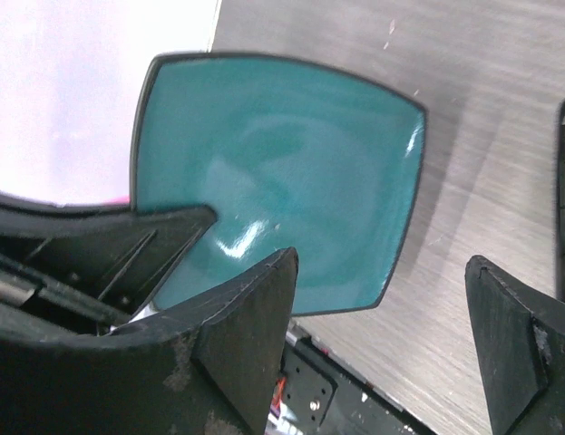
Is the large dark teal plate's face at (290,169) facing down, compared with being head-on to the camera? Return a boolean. true
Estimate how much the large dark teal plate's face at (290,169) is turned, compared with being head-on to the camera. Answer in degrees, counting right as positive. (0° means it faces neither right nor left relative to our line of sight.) 4
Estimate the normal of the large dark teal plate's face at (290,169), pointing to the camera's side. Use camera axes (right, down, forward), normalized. (0.06, 0.43, -0.90)
